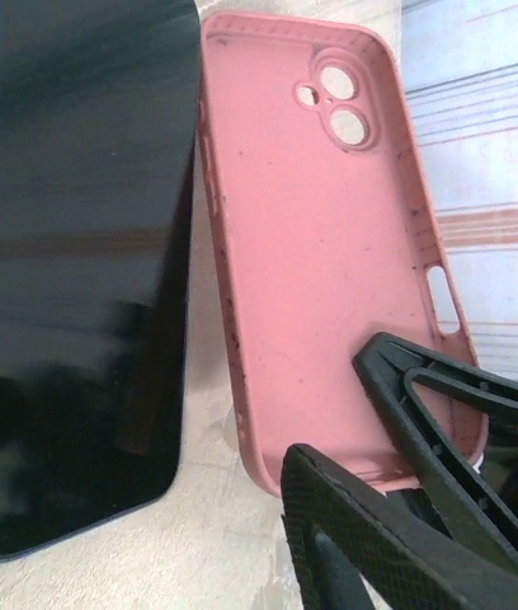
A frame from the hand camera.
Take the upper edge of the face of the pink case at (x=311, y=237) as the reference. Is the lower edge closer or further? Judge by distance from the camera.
Closer
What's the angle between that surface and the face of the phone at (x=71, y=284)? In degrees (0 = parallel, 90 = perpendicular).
36 deg
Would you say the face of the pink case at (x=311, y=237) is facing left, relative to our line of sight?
No
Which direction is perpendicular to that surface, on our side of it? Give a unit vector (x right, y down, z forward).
(0.48, -0.25, -0.84)
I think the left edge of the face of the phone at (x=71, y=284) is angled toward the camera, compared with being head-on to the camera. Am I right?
Yes
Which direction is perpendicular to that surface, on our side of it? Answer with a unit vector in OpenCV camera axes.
(0.88, 0.02, -0.47)
